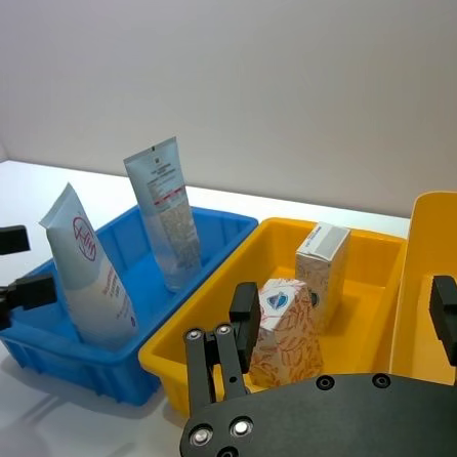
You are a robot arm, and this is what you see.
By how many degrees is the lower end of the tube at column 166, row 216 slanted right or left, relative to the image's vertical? Right by 15 degrees.
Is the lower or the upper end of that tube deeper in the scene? Lower.
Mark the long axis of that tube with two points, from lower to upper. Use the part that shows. column 186, row 288 and column 146, row 140
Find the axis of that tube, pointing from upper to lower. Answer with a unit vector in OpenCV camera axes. [0.20, 0.94, 0.26]
